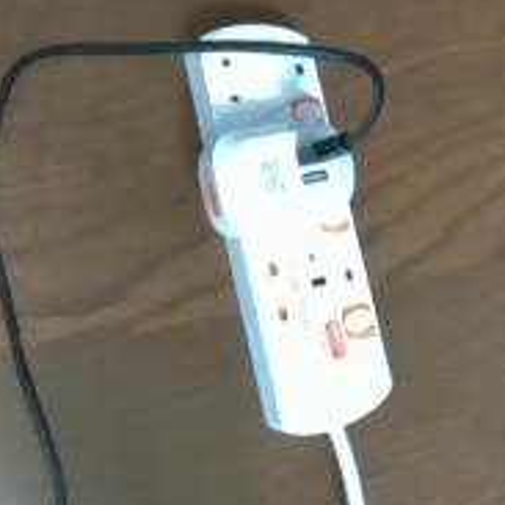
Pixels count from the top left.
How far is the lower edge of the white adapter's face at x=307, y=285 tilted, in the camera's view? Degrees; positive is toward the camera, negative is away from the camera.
2
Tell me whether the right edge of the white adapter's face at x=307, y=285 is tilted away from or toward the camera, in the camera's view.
away from the camera
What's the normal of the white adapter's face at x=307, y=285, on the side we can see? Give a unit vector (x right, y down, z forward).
(0.38, -0.07, -0.92)
